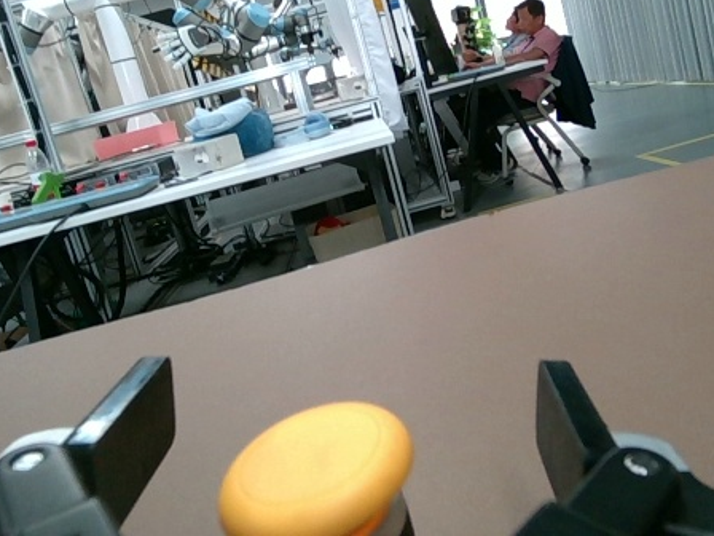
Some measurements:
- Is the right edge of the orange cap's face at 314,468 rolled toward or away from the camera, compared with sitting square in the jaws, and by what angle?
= 10 degrees toward the camera
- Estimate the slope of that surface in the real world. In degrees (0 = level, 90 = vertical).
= 10 degrees
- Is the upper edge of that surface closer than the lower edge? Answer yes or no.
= No
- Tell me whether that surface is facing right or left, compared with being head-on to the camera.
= Left
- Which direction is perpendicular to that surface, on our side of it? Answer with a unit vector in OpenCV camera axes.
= x=-0.22, y=-0.86, z=-0.47
